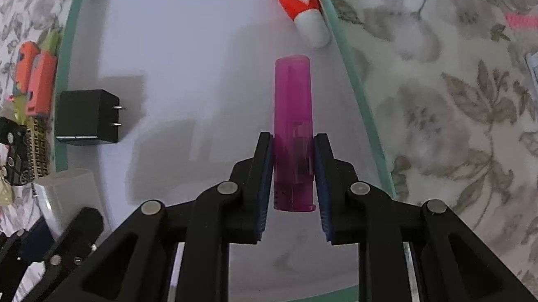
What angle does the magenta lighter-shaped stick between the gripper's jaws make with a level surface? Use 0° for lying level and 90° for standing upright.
2 degrees
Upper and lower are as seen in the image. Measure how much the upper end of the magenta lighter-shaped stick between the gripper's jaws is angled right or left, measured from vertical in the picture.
2 degrees left
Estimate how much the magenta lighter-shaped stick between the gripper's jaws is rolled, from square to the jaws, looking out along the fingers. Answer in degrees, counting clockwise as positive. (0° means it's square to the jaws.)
-2
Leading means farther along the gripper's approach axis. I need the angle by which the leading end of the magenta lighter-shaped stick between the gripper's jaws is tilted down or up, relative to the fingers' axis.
57 degrees up
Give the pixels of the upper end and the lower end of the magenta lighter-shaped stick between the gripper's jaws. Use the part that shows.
(290,55) and (295,211)
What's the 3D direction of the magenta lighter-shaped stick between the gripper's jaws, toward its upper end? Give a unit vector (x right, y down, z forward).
[-0.02, -1.00, 0.01]
